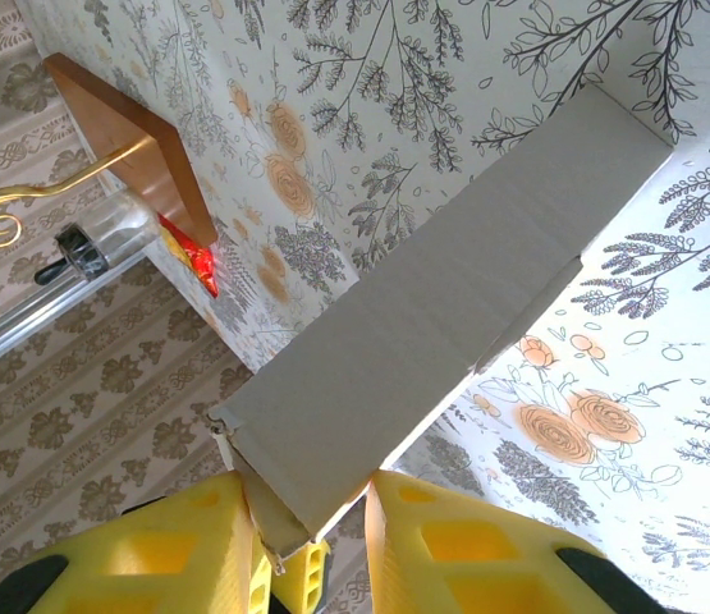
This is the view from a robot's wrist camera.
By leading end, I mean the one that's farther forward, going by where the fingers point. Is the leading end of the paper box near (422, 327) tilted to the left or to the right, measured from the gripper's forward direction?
right
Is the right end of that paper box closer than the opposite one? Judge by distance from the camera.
no
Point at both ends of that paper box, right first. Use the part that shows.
(633, 116) and (236, 510)
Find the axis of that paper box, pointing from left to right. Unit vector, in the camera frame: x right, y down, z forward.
[0.68, -0.62, 0.39]
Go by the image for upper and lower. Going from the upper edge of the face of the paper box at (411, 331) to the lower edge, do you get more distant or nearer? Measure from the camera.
nearer
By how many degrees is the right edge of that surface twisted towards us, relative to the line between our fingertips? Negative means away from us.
-5
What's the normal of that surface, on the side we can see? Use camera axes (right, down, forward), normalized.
[0.17, -0.38, -0.91]
